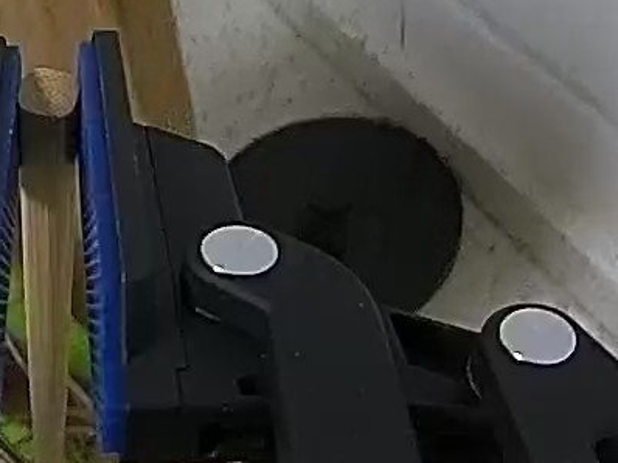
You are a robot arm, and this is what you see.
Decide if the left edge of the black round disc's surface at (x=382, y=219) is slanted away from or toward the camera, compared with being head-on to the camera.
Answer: toward
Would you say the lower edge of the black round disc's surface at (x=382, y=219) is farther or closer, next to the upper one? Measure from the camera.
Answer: closer
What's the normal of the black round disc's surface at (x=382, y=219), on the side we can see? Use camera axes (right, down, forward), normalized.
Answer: (0.08, -0.53, -0.85)
